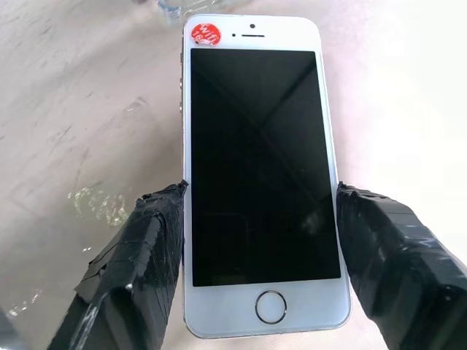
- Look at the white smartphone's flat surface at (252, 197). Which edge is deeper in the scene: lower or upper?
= Upper
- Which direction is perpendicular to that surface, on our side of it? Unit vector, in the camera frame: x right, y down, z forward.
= [0.05, -0.26, -0.96]
